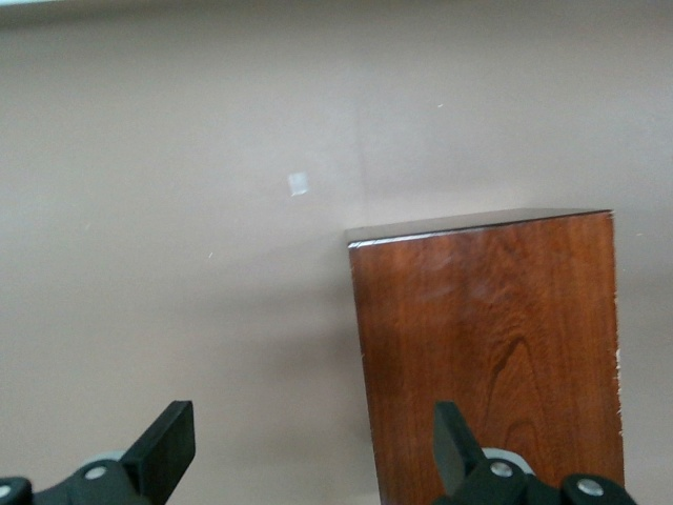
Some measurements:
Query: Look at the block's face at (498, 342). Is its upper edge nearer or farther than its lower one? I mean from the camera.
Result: nearer
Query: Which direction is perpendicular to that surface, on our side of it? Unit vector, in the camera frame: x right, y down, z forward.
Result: (0.01, 0.11, -0.99)
